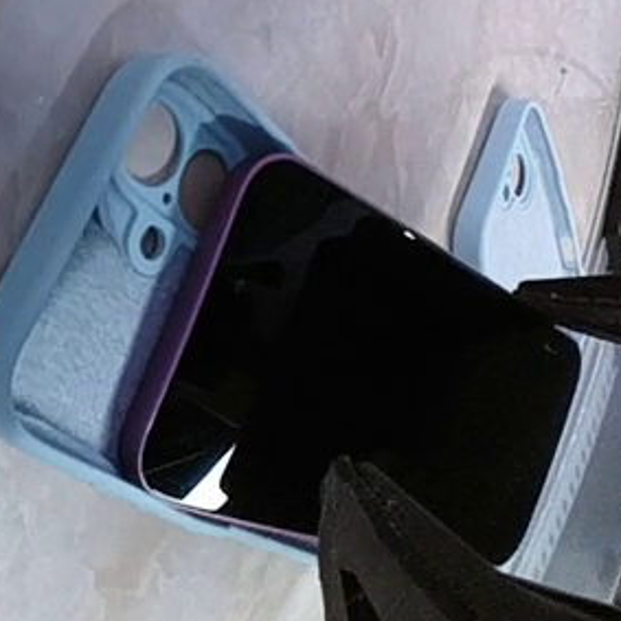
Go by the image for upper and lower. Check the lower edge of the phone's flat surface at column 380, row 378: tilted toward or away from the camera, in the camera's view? away from the camera
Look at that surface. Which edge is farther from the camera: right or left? the right edge
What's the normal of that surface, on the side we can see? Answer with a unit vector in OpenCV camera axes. x=0.59, y=0.09, z=-0.80
